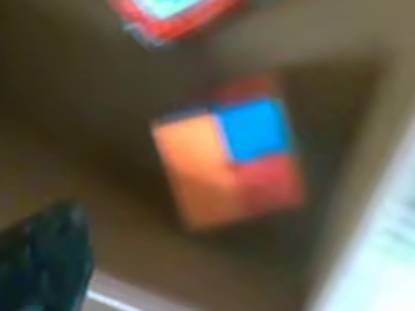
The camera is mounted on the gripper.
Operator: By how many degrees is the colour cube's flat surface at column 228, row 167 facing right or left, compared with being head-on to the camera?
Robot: left by 4°
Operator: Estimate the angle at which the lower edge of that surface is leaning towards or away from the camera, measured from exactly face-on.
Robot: away from the camera by 21°
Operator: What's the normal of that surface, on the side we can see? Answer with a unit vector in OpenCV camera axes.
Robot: x=-0.09, y=0.34, z=-0.93
